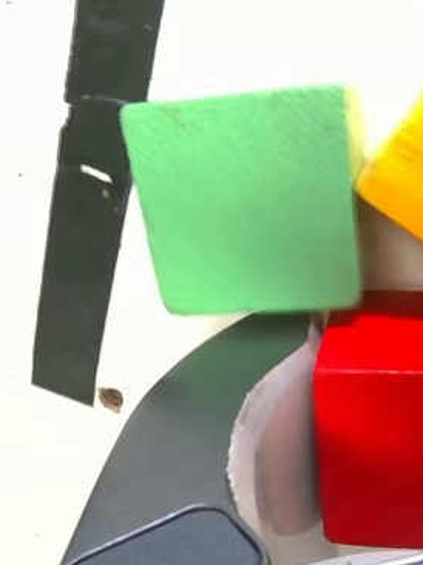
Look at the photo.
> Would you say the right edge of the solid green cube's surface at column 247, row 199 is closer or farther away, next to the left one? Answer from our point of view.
Closer.
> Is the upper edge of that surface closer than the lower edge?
Yes.
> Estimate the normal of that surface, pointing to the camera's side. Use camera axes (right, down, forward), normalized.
x=-0.29, y=0.28, z=-0.92
